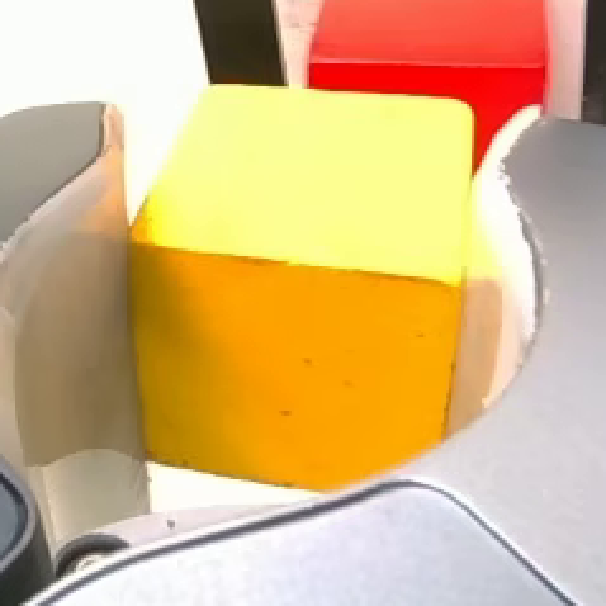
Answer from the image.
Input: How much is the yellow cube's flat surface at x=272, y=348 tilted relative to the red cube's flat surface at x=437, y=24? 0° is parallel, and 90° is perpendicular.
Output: 81°
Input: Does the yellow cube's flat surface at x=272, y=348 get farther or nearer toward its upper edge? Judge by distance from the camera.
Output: nearer
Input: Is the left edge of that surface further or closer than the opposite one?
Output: further
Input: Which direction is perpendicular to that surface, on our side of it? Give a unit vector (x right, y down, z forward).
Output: [-0.15, 0.54, -0.83]
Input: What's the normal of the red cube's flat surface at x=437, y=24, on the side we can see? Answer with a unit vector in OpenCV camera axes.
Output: [-0.03, -0.74, -0.67]
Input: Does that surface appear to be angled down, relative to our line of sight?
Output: no
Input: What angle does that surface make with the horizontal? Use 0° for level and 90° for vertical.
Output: 89°
